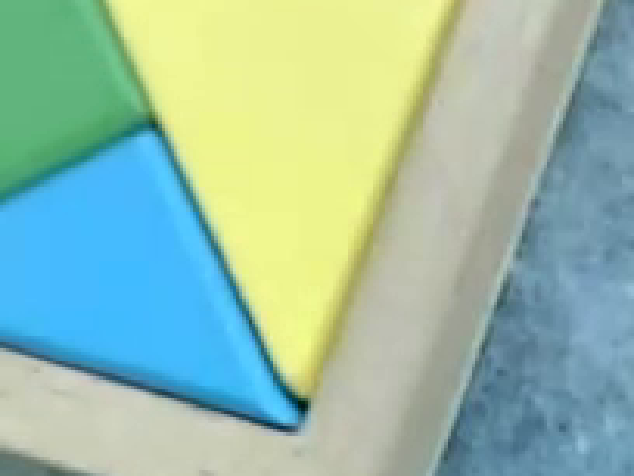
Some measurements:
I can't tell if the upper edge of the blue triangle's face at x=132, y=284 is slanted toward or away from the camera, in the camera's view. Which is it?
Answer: away from the camera
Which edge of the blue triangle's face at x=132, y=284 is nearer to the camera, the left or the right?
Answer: the right edge
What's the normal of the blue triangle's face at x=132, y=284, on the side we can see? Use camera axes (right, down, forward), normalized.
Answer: (-0.43, -0.35, -0.83)
